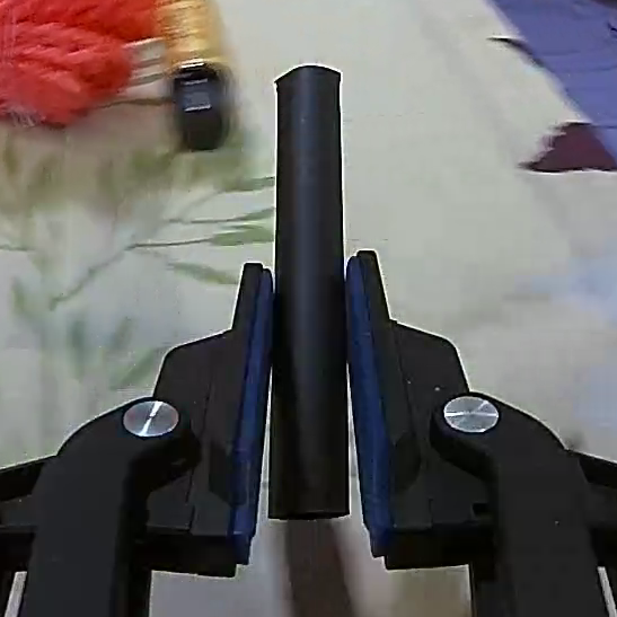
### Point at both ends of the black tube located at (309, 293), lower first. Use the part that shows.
(308, 520) and (310, 64)

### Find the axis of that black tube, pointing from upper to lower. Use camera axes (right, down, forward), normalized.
[-0.01, 0.93, -0.38]

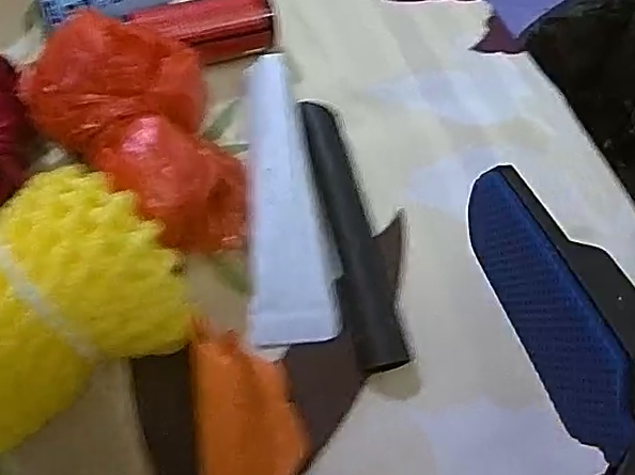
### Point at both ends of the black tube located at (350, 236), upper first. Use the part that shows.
(310, 101) and (387, 371)

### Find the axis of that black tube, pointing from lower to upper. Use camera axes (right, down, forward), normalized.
[-0.23, -0.88, 0.41]

